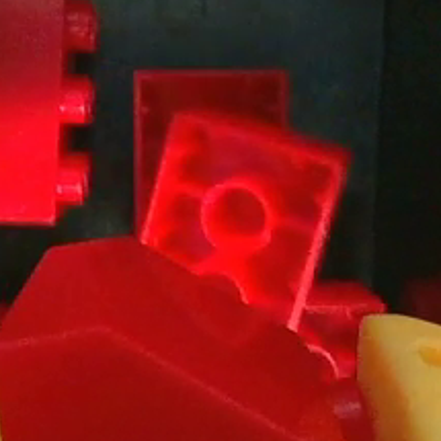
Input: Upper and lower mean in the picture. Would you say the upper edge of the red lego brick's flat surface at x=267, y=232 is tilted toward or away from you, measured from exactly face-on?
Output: Toward.
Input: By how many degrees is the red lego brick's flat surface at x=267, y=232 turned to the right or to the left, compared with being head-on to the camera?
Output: 7° left.
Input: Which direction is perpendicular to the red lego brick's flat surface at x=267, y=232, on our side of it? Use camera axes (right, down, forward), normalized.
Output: x=-0.17, y=0.14, z=-0.97
